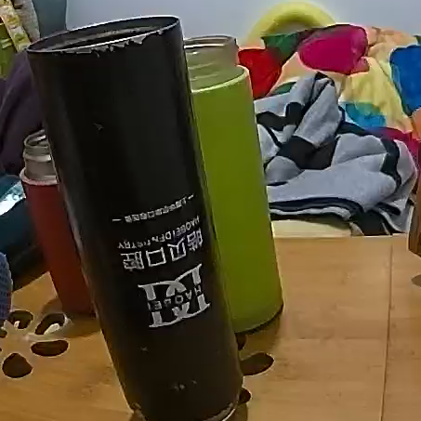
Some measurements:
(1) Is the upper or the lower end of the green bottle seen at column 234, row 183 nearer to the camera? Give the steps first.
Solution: Ends: upper column 210, row 36; lower column 258, row 329
Axis, lower to upper (right, down, forward): (-0.16, -0.89, -0.43)
Result: Upper.
